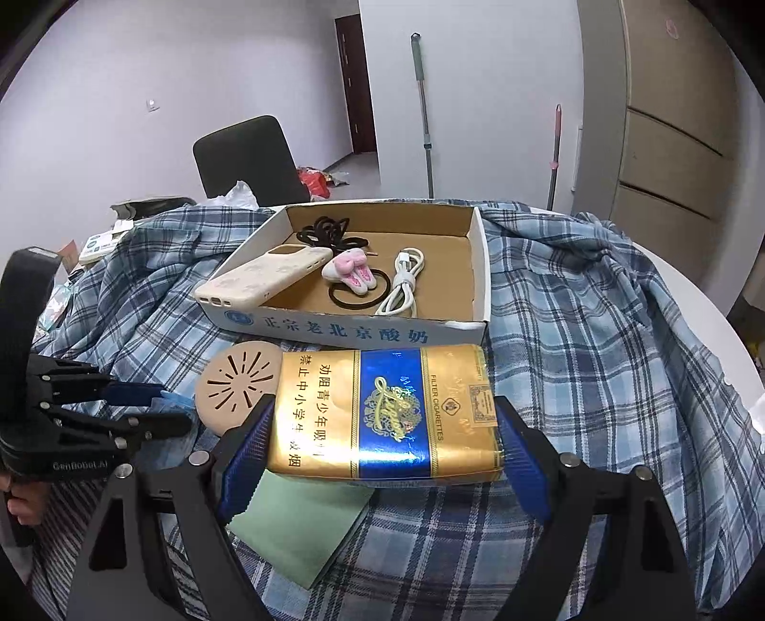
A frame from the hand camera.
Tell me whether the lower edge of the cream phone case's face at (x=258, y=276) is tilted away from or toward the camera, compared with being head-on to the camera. Toward.
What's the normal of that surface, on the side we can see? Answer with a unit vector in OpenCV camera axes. (0.00, -0.90, -0.44)
